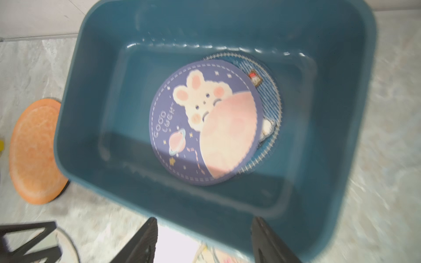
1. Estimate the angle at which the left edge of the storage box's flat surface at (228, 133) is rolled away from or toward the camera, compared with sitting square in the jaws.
Away by 13 degrees.
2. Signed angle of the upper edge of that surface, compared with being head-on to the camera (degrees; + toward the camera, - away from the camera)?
-5
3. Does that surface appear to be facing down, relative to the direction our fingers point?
No.
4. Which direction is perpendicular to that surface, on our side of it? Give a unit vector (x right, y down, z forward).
(-0.20, -0.09, -0.98)
